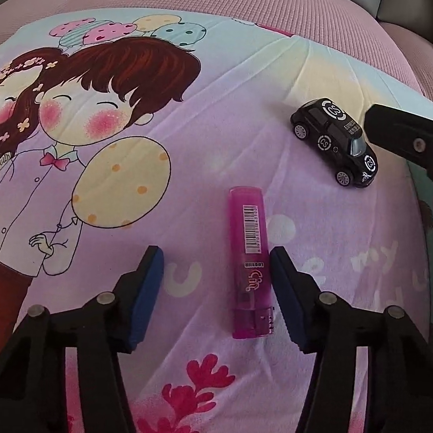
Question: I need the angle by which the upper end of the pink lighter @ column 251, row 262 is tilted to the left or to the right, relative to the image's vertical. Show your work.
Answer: Ends: upper column 246, row 186; lower column 253, row 338
Result: 3° to the left

